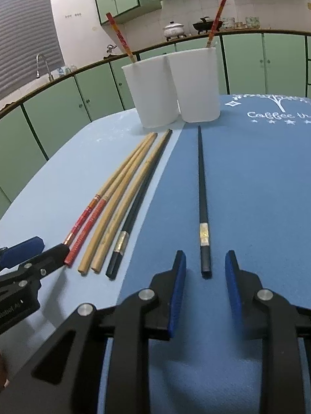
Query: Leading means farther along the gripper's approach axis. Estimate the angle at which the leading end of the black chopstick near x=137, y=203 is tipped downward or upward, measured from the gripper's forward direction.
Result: up by 30°
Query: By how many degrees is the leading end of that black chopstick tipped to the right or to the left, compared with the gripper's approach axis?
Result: right by 4°
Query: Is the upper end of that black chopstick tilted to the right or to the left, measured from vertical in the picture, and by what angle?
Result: right by 23°
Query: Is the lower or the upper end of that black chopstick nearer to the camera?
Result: lower
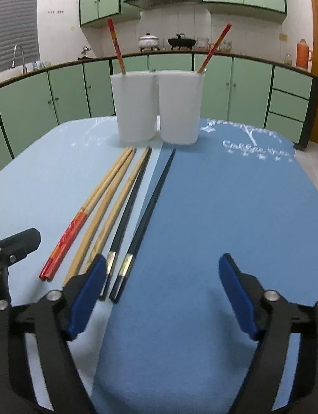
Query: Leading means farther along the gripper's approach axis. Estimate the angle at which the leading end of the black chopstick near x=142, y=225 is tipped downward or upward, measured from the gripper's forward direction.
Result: up by 27°
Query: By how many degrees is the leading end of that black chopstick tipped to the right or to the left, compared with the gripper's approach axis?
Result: right by 14°
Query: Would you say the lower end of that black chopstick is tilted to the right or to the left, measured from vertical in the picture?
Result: left
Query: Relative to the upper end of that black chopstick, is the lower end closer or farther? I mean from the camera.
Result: closer
